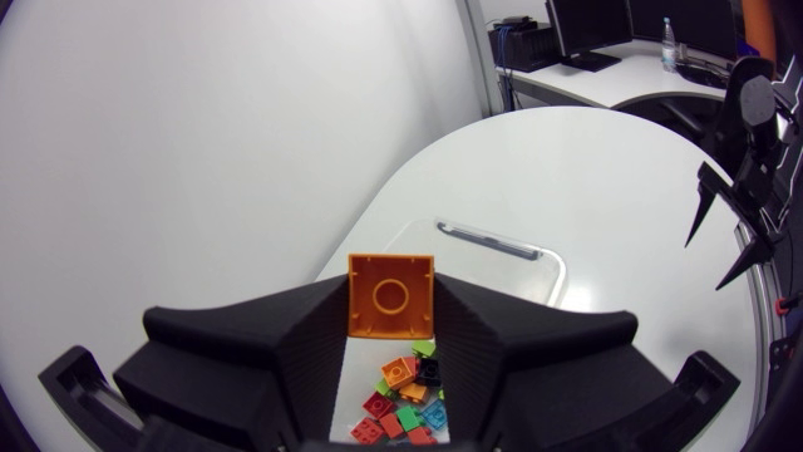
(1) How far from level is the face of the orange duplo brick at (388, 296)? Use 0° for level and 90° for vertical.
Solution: 48°
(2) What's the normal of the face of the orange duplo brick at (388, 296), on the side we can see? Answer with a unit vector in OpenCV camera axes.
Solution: x=0.03, y=-0.04, z=-1.00
